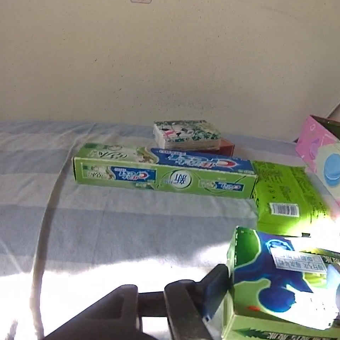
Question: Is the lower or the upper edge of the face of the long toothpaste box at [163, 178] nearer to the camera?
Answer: the upper edge

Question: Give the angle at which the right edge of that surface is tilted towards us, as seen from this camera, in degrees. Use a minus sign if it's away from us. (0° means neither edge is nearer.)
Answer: 6

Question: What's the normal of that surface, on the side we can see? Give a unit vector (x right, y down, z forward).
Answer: (-0.07, 0.42, -0.90)

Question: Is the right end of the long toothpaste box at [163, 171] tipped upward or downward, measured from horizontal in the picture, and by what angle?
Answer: 7° downward

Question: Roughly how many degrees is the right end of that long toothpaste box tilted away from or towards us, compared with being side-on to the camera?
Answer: 3° towards us

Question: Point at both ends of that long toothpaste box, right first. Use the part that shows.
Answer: [256, 183] and [72, 162]

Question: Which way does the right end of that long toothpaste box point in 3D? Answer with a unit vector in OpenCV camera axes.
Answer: (0.99, 0.13, -0.03)

